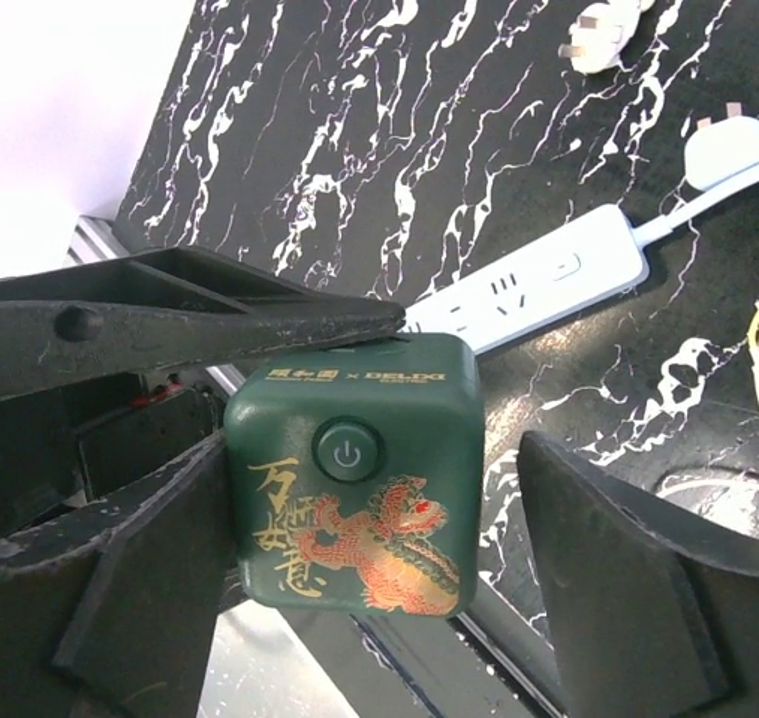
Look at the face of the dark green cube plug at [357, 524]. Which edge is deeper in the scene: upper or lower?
lower

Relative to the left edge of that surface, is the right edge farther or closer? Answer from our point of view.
closer

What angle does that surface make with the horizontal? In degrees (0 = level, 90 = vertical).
31 deg

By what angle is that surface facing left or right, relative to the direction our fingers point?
9 deg left

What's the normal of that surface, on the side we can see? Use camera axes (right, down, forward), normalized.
[-0.14, 0.26, -0.95]

